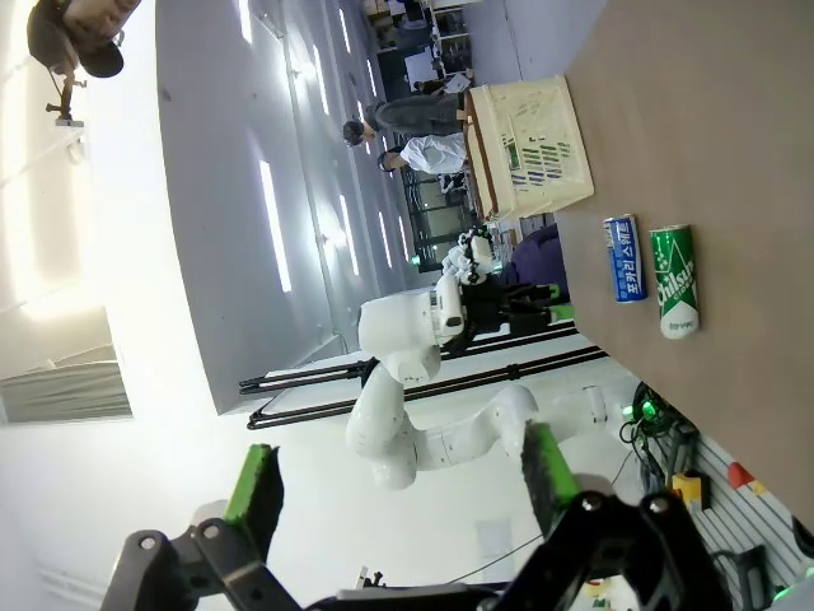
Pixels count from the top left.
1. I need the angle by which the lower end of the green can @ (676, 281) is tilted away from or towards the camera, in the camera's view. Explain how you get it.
Ends: lower (680, 338); upper (669, 226)
Axis, upper to lower (right, down, forward): [0.17, 0.98, 0.10]
Result: Away by 8°
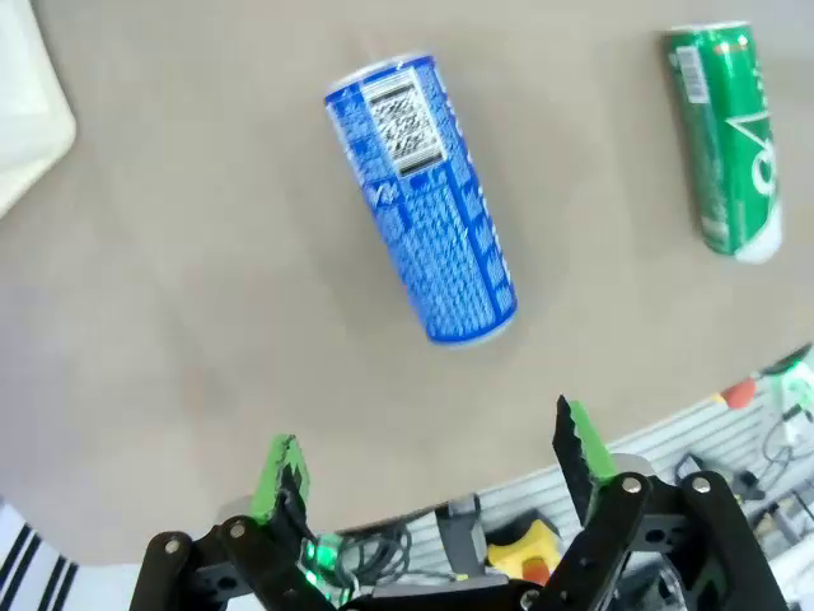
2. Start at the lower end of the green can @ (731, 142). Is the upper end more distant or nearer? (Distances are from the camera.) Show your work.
Ends: upper (703, 23); lower (743, 262)
Axis, lower to upper (right, down, forward): [-0.35, -0.85, -0.39]
Result: Nearer
